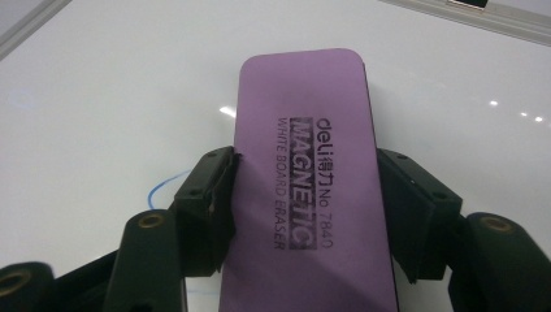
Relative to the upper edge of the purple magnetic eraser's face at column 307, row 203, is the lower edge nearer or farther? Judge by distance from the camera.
Nearer
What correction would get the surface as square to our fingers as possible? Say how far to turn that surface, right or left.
Turn it 10 deg right
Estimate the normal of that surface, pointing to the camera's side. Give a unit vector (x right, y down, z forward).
(-0.12, -0.37, -0.92)
